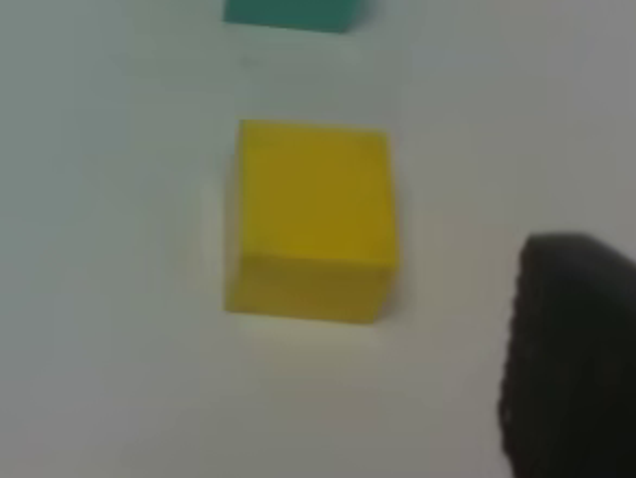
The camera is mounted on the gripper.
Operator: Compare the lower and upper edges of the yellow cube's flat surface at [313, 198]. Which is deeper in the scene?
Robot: upper
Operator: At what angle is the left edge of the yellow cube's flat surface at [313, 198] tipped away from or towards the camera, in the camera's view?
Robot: towards by 9 deg
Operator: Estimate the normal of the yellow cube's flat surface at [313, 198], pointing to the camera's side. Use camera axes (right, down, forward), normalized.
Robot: (0.15, -0.40, -0.91)
